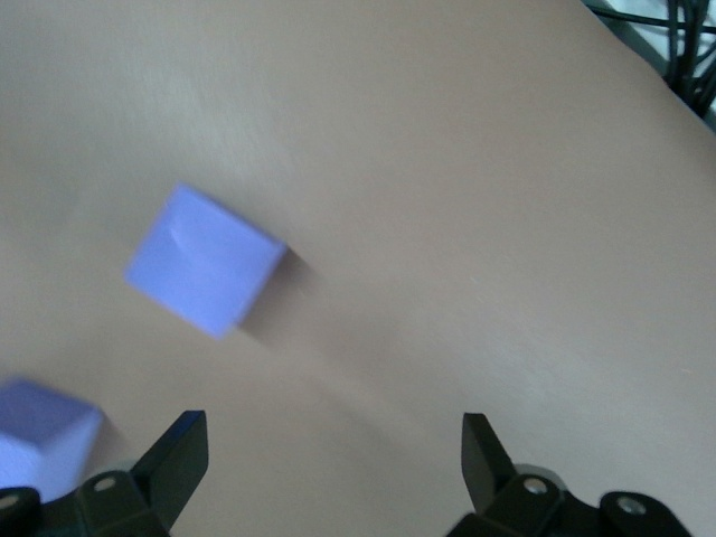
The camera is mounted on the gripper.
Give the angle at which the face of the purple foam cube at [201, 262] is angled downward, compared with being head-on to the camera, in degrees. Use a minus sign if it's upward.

3

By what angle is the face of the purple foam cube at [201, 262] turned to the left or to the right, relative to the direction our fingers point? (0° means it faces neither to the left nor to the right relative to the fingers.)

5° right

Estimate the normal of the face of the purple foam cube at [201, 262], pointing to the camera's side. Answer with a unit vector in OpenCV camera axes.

(0.07, 0.06, -1.00)

